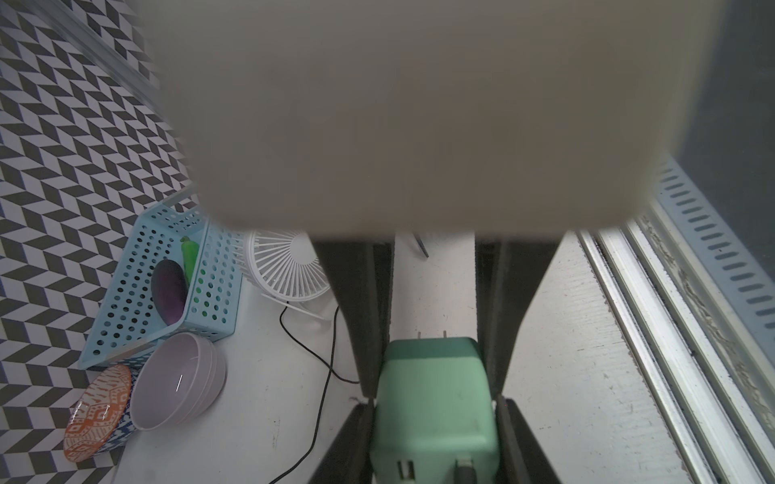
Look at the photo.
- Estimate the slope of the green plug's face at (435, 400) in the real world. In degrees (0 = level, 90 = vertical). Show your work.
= Normal (right, down, forward): x=-0.13, y=-0.84, z=-0.53
Up: x=-0.39, y=-0.46, z=-0.80
Result: 30 degrees
